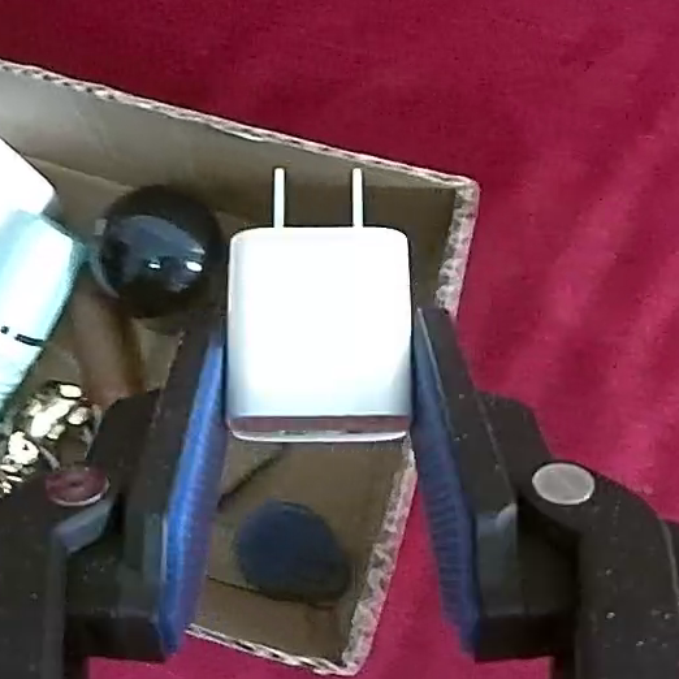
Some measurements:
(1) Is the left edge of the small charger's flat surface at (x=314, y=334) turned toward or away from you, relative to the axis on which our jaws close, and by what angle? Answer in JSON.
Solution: {"direction": "none", "degrees": 0}
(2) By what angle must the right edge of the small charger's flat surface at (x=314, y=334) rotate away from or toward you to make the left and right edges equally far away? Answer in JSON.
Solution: {"turn": "none", "degrees": 0}
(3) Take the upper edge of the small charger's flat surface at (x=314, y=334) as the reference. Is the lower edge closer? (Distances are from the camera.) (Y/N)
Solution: Y
